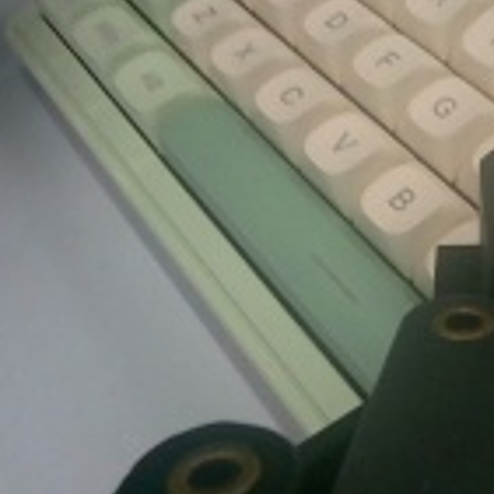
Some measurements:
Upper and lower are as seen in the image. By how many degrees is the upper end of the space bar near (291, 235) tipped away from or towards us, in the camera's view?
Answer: 41 deg away
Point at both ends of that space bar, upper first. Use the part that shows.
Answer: (175, 104) and (401, 359)
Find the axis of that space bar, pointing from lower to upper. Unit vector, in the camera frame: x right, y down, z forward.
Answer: (-0.47, -0.60, 0.65)
